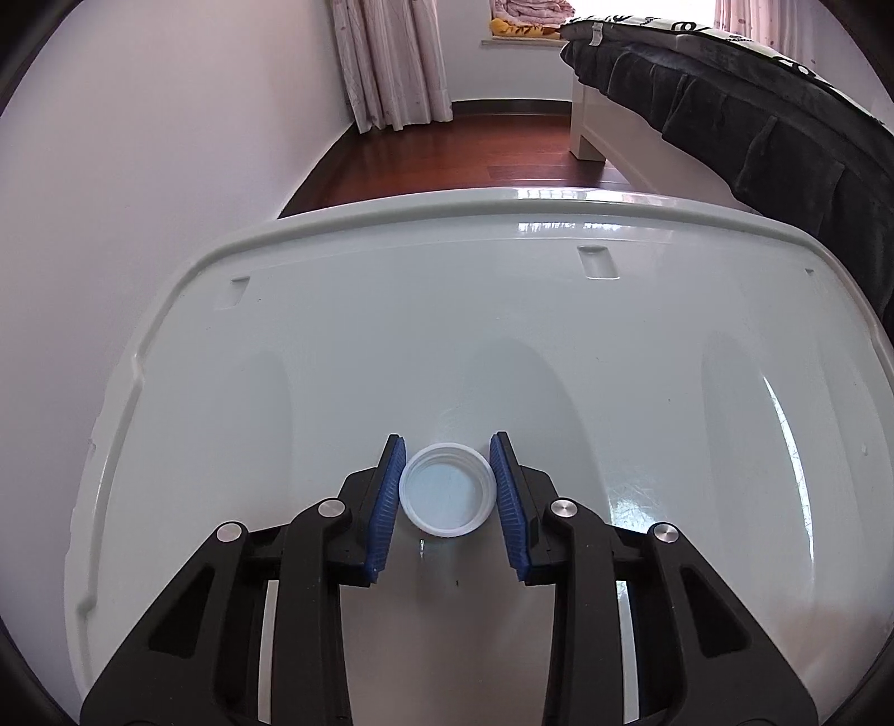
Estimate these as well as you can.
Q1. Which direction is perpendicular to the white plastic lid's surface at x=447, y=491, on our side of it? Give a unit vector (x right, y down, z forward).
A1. [-0.04, -0.36, -0.93]

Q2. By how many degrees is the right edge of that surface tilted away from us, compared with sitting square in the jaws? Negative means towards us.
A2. -3

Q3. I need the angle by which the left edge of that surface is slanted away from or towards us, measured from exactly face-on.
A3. 2° away from us

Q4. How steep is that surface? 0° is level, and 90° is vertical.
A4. 14°

